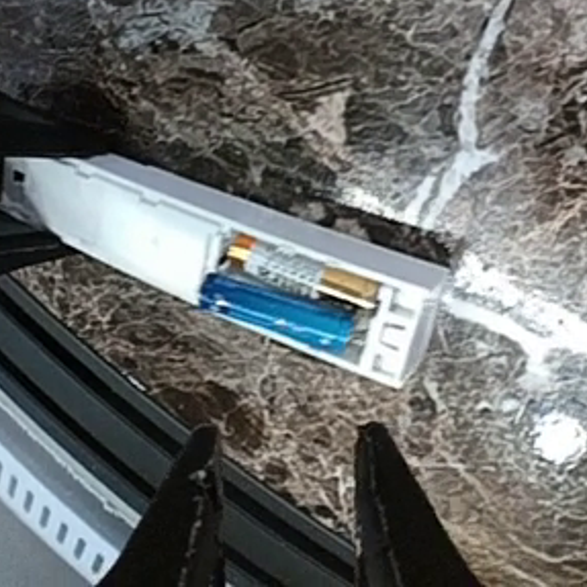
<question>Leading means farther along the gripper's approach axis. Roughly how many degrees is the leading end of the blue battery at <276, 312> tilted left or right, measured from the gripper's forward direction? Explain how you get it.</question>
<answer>Ends: left <201, 286>; right <351, 337>
Axis, right to left (right, down, forward): (-0.91, -0.31, 0.26)
Fingers: (-0.01, -0.66, 0.75)
Result: left by 66 deg</answer>
